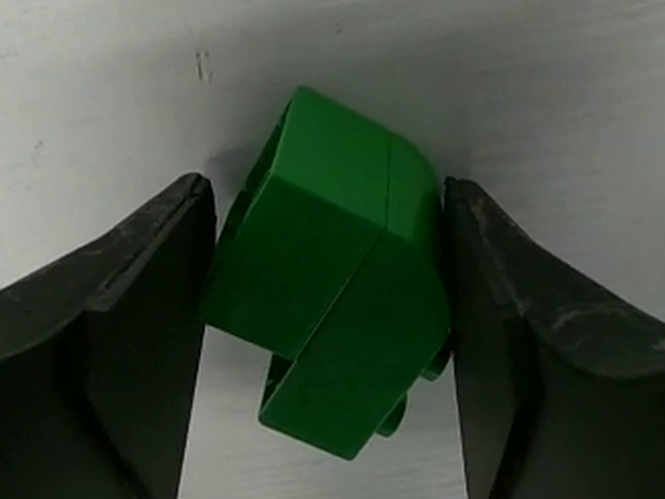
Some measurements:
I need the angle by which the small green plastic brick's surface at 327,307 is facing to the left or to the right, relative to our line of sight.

left by 6 degrees

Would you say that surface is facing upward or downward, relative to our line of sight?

down

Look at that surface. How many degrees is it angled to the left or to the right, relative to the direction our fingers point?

left by 3 degrees

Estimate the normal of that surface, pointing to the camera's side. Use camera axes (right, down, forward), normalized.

x=-0.09, y=0.53, z=-0.85

